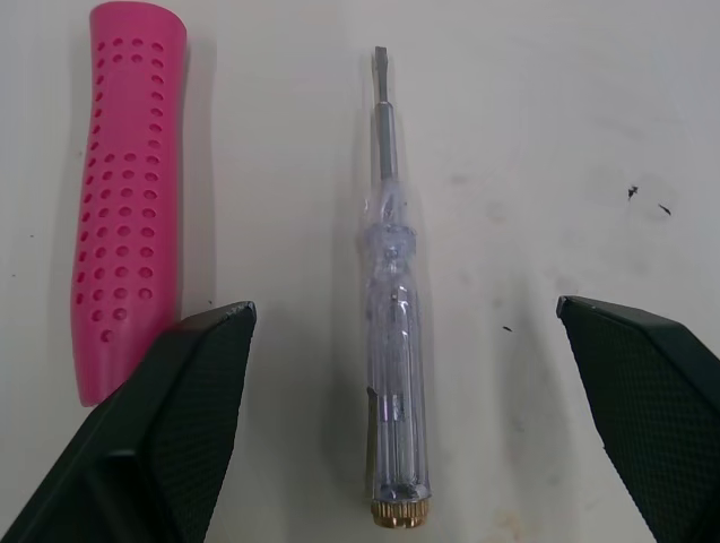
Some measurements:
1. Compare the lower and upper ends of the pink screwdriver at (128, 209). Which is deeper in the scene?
upper
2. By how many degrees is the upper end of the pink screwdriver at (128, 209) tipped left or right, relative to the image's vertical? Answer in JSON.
{"direction": "right", "degrees": 5}
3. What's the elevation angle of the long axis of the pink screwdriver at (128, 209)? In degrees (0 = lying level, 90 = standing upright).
2 degrees
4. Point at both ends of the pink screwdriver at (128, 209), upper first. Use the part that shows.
(147, 3) and (112, 404)
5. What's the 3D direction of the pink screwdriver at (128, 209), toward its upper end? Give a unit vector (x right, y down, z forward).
[-0.10, -0.93, 0.35]
